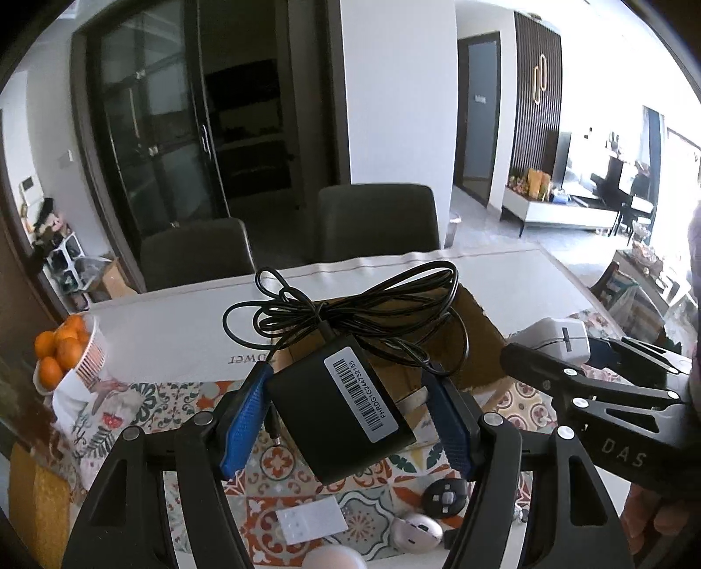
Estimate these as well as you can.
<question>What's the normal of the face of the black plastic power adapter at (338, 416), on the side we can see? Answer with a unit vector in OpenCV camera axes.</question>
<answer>[-0.06, -0.40, -0.92]</answer>
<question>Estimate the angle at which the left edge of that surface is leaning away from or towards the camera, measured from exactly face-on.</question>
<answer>away from the camera by 6°</answer>
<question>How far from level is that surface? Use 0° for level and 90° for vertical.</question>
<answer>27°</answer>
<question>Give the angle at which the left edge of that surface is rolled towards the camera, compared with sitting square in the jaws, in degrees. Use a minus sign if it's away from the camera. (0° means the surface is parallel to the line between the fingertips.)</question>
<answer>-5</answer>
